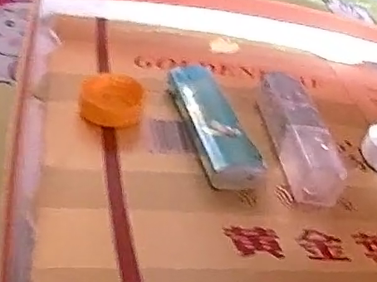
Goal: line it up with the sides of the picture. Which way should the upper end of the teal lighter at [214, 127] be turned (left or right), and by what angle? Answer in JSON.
{"turn": "right", "degrees": 26}
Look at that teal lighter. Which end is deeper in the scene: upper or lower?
upper
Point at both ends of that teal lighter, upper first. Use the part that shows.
[182, 63] and [245, 192]
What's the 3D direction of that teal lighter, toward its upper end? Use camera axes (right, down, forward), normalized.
x=-0.25, y=-0.63, z=0.74
